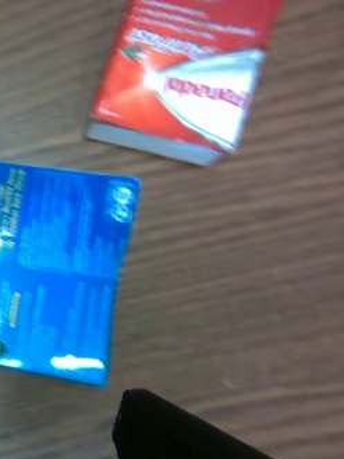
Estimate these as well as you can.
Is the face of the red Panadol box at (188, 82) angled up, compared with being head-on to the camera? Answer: yes
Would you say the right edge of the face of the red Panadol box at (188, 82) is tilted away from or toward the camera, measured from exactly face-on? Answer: away from the camera
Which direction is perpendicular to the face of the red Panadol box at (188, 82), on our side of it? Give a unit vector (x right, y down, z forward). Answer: x=0.35, y=-0.07, z=-0.93
